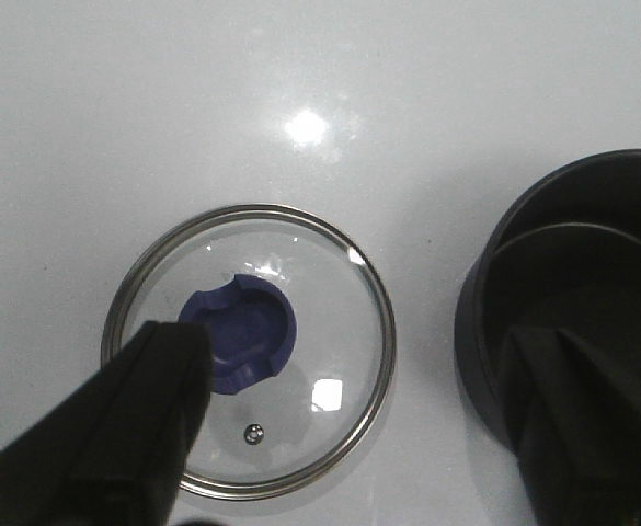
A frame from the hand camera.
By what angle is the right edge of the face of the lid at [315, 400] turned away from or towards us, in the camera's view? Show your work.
Normal (right, down, forward): x=-0.06, y=-0.24, z=-0.97
Result: towards by 4°
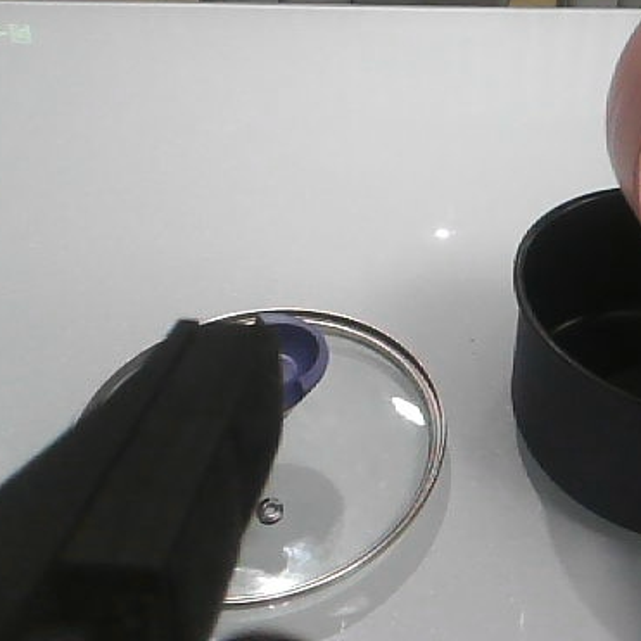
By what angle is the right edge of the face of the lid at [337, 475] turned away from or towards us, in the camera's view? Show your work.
Normal (right, down, forward): x=-0.04, y=-0.74, z=-0.67
Result: towards by 3°
